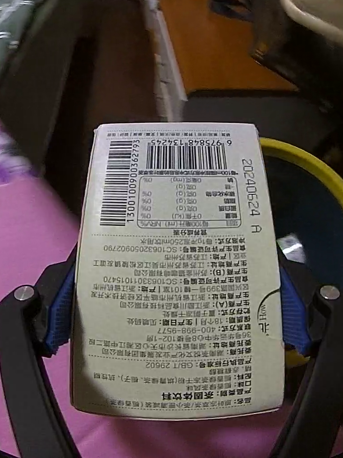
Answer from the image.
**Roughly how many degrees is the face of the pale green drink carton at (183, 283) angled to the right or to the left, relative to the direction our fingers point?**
Left by 2°

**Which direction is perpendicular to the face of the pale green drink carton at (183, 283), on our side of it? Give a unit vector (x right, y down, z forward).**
x=-0.01, y=-0.29, z=-0.96

